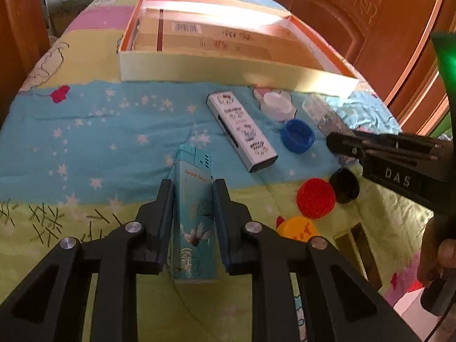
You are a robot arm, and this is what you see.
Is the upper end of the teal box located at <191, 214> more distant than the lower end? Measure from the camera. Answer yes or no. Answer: yes
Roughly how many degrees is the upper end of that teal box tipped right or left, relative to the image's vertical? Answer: 1° left
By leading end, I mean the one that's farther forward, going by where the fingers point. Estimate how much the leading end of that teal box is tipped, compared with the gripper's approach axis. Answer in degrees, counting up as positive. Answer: 38
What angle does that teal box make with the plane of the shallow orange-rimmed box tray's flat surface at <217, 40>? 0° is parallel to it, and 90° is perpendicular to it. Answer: 5°
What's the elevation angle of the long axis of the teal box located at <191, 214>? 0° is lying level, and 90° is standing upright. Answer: 3°
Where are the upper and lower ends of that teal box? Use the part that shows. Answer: <190, 144> and <193, 282>
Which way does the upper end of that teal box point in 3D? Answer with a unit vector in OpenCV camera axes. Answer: [-0.11, -0.90, 0.43]
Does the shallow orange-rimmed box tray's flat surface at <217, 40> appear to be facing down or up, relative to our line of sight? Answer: up
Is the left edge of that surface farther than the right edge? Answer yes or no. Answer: no
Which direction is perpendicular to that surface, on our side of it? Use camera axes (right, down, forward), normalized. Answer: [0.27, -0.52, -0.81]
